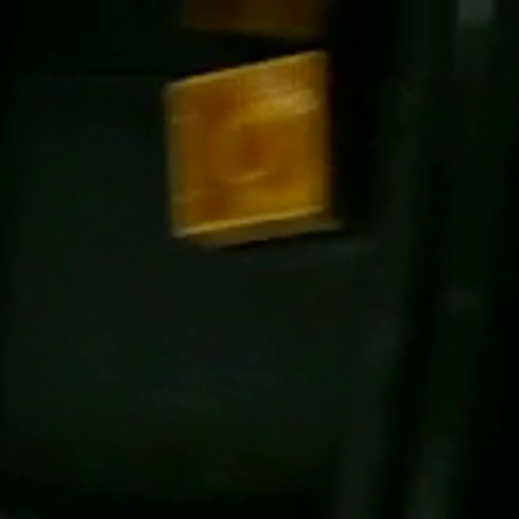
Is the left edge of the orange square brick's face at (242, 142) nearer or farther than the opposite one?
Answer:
farther
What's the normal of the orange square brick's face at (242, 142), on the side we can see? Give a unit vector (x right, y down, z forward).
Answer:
x=-0.39, y=-0.05, z=-0.92
